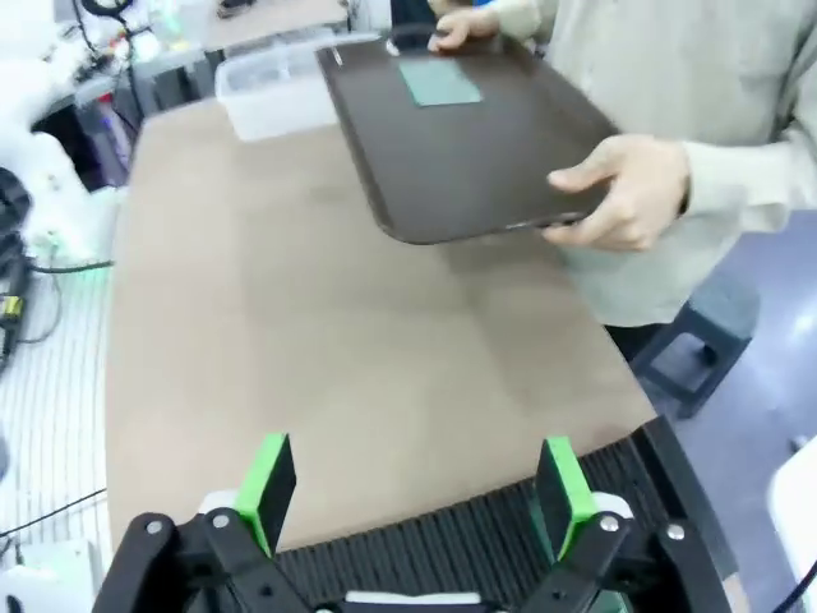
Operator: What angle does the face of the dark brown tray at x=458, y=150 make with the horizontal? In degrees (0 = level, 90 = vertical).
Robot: 2 degrees
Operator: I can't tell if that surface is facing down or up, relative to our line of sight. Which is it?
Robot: up
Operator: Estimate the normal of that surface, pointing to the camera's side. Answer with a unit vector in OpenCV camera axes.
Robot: (0.01, -0.56, -0.83)
